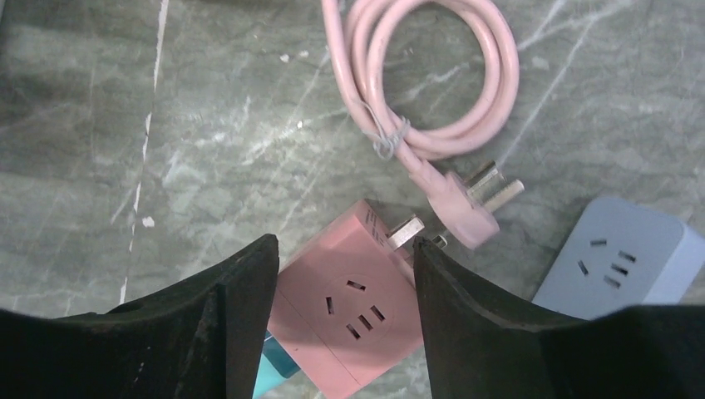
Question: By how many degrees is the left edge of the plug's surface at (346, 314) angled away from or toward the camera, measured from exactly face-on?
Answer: Away by 3°.

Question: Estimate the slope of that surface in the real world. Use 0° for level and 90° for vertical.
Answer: 3°.

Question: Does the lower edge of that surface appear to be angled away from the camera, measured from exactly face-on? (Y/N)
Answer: Y

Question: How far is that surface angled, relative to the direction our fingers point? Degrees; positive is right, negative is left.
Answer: -1

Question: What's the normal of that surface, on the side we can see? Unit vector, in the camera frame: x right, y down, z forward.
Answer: x=-0.03, y=0.14, z=-0.99

